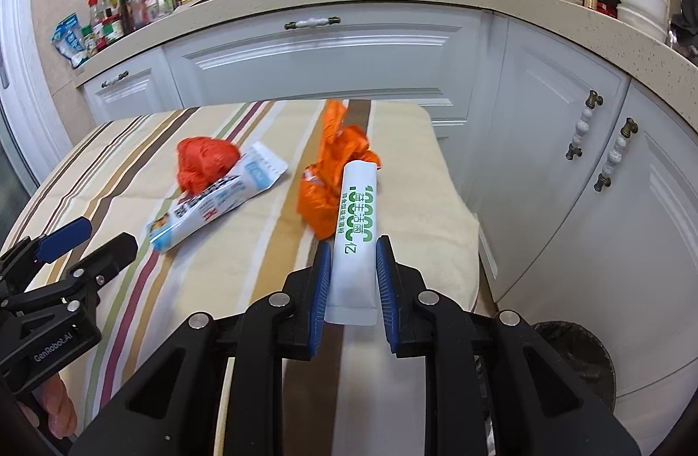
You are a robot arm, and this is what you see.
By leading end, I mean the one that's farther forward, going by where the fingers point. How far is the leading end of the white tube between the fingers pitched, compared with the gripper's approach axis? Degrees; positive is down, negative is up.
-40
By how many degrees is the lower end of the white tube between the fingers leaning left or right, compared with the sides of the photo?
Left by 3 deg
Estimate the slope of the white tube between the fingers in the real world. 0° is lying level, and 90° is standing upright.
13 deg
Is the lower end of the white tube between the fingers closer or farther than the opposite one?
Closer
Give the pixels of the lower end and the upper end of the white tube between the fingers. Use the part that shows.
(x=351, y=325) and (x=360, y=160)
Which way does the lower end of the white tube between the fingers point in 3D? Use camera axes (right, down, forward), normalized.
x=-0.07, y=0.90, z=-0.43
